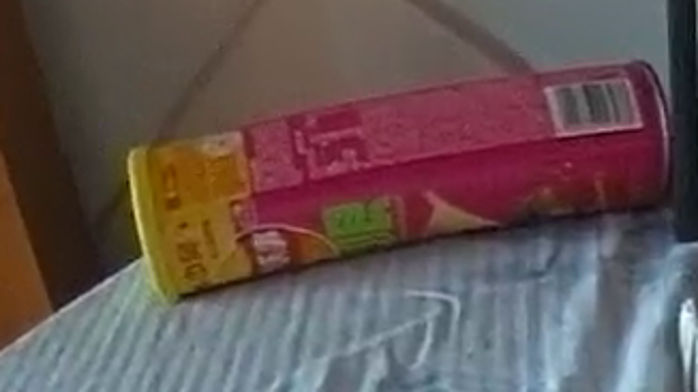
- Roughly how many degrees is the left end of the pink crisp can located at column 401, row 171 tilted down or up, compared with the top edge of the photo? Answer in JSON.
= {"direction": "down", "degrees": 10}
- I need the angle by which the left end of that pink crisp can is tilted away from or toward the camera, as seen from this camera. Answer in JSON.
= {"direction": "toward", "degrees": 4}
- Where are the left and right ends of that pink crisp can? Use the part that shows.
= column 137, row 231 and column 670, row 136
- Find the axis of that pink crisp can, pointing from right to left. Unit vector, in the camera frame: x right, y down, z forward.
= x=-0.98, y=0.18, z=-0.04
